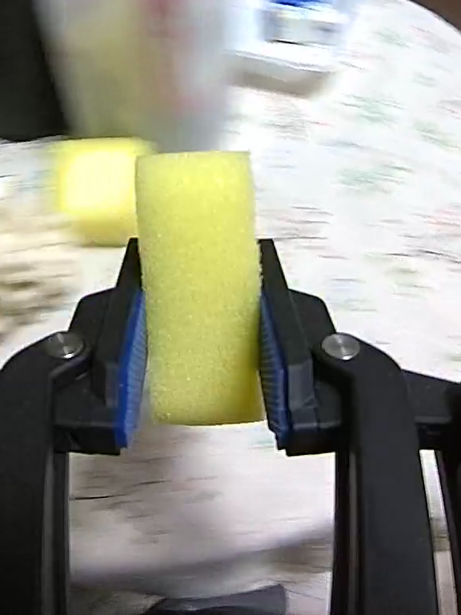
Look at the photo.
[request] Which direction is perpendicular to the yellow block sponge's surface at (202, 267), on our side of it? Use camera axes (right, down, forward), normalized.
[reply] x=0.05, y=0.09, z=-0.99
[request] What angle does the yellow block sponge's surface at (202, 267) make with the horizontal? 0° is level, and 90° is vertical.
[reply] 36°
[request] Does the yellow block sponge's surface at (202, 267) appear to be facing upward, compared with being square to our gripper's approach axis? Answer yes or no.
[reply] yes
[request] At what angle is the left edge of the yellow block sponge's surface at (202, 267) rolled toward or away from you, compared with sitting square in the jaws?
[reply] 1° away from me
